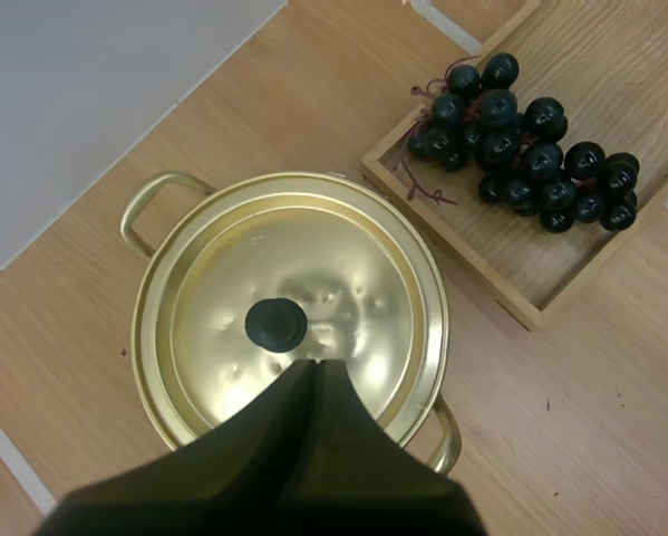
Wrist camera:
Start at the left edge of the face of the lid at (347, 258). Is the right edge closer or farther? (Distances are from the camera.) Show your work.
Normal (right, down, forward): x=-0.18, y=-0.19, z=-0.97
Result: Closer
